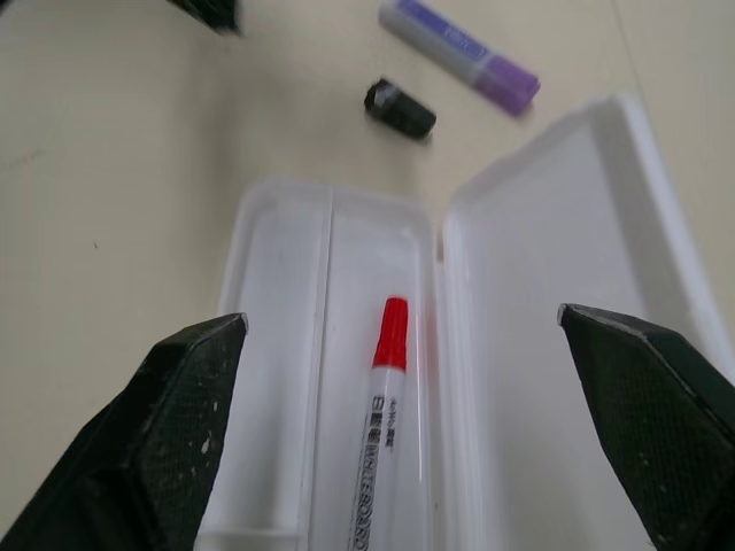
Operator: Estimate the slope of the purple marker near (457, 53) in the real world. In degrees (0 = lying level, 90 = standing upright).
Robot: 3°
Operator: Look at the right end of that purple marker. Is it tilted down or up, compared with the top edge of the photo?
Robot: down
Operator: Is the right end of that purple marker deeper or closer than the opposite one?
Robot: closer
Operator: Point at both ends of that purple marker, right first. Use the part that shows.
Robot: (532, 99) and (380, 7)
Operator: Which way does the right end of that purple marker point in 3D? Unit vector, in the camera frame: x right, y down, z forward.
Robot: (0.81, 0.57, -0.12)
